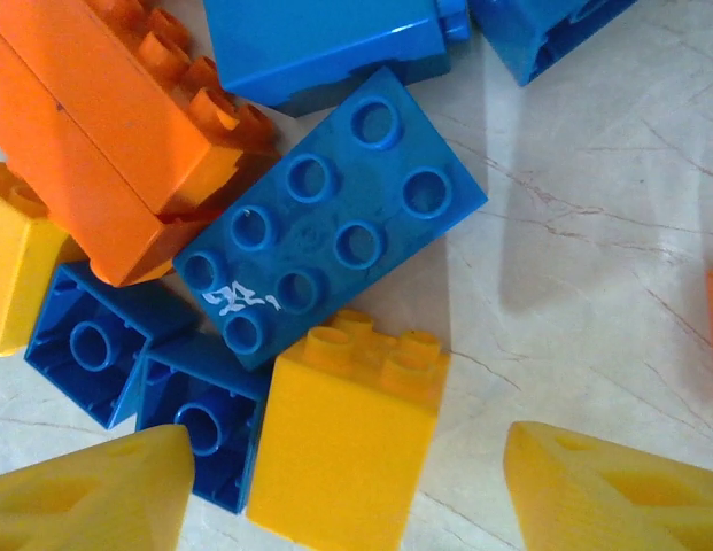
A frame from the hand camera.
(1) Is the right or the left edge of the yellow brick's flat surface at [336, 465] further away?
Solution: Left
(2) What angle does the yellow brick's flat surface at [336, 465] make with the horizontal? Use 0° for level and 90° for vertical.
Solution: 4°
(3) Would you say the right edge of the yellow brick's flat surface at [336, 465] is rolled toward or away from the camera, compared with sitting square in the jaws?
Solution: Toward
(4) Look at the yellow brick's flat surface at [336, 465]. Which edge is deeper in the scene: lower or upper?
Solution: Lower
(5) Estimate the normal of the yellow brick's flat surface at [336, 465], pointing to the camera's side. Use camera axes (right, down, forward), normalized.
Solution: x=-0.20, y=0.14, z=-0.97
